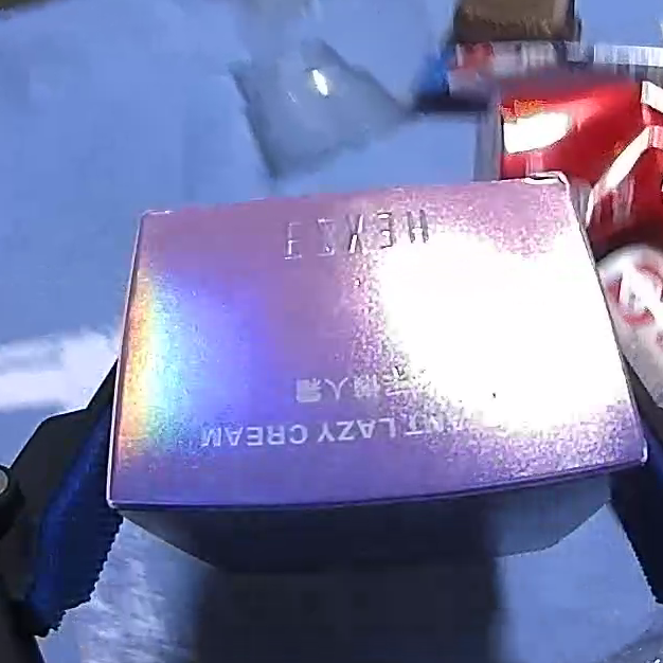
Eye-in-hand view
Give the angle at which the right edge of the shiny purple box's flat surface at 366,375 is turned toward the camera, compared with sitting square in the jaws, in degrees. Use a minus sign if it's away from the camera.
5
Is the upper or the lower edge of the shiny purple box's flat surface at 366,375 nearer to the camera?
Lower
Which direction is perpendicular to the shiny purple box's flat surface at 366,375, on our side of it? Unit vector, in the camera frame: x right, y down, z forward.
x=-0.11, y=-0.46, z=-0.88
